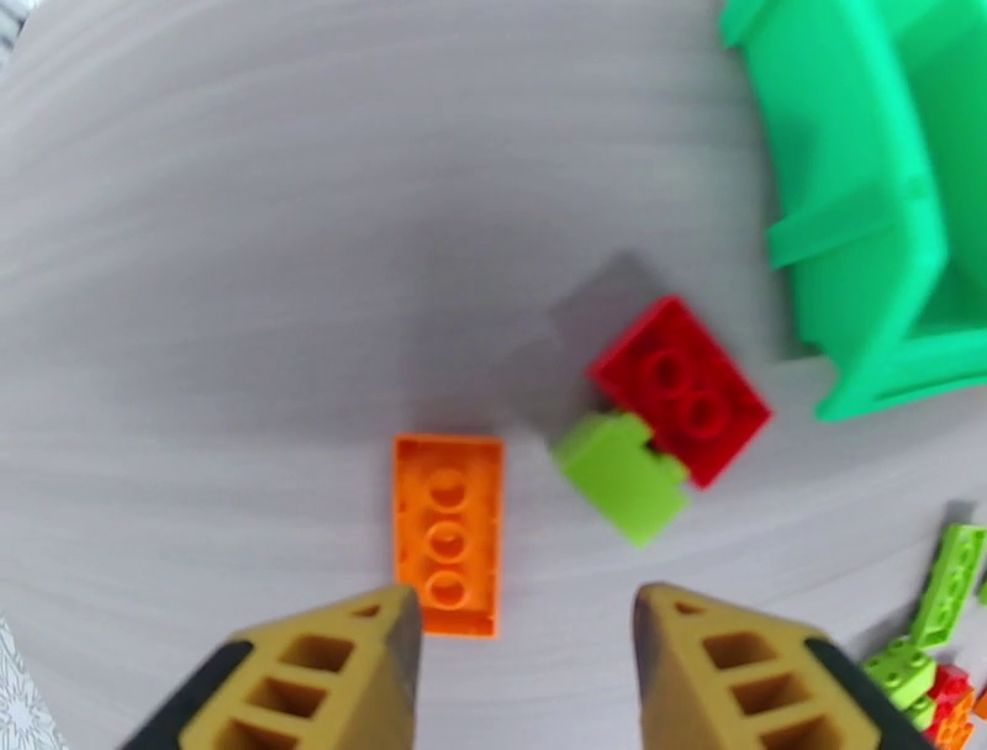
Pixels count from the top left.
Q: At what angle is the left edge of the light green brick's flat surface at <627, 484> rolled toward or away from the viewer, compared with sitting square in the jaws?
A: Toward by 2°.
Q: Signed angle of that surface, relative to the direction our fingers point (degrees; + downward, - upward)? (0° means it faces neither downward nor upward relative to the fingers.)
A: -30
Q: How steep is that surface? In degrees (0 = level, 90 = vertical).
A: 1°.
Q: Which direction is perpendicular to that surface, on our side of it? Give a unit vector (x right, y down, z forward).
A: (0.00, -0.01, -1.00)
